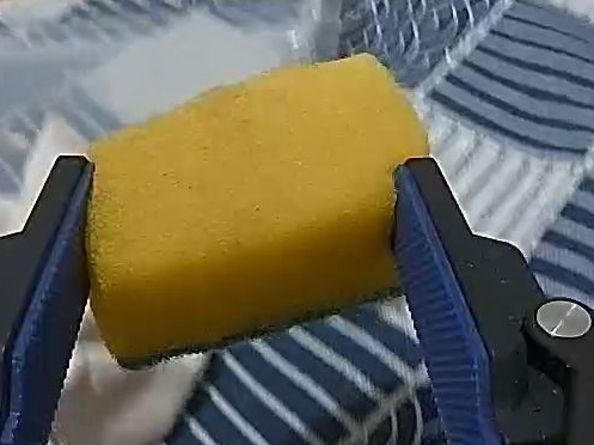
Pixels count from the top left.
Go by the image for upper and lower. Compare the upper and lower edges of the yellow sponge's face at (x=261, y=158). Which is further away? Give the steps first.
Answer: Normal (right, down, forward): (-0.02, -0.60, -0.80)
Result: Upper
